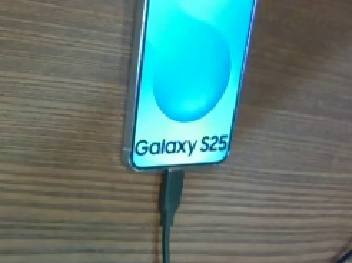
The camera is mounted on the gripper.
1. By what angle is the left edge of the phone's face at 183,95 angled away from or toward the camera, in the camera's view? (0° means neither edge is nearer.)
toward by 41°
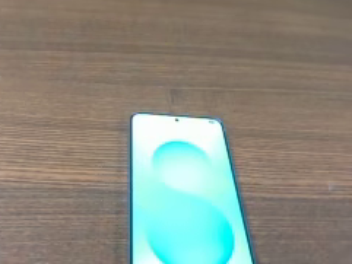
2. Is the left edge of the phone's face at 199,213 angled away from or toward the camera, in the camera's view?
toward
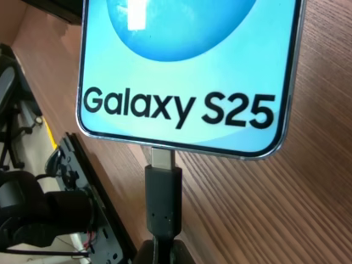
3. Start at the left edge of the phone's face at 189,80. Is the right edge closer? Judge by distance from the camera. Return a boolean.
true
